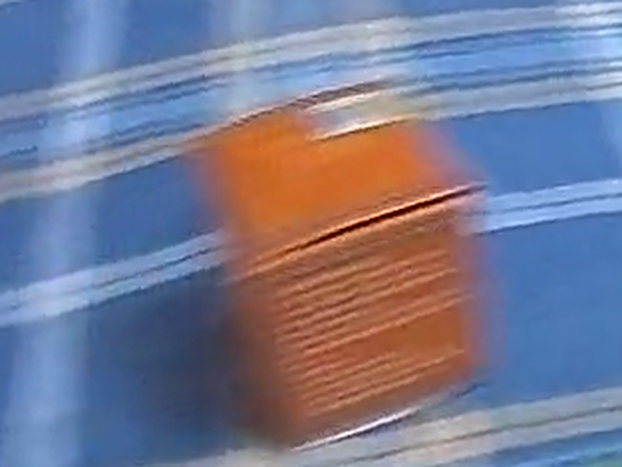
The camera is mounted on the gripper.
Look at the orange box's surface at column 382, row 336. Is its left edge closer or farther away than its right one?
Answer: closer
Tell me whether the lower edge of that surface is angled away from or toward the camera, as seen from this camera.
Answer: away
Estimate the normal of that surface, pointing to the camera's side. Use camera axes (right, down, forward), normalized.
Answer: (0.27, 0.59, -0.76)
